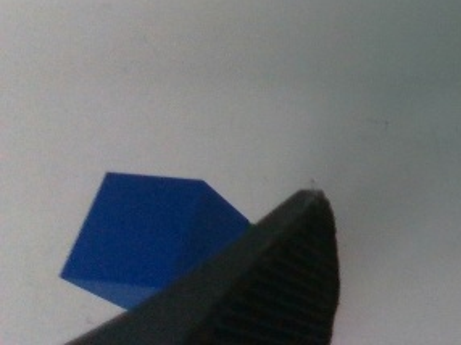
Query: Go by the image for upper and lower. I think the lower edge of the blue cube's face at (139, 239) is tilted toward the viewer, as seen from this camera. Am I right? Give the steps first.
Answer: Normal (right, down, forward): x=-0.40, y=-0.39, z=-0.83
Result: yes
